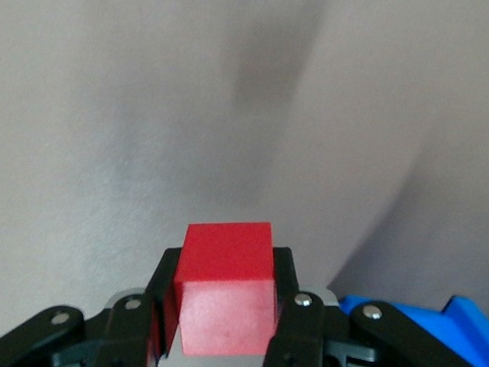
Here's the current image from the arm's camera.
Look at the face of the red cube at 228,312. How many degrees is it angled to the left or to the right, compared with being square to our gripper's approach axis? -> 2 deg to the left
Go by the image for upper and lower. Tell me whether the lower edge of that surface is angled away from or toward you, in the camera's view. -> away from me
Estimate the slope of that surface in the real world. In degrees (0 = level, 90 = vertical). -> 10 deg
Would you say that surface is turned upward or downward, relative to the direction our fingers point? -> downward
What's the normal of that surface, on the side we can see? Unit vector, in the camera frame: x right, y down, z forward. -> [-0.05, 0.41, -0.91]
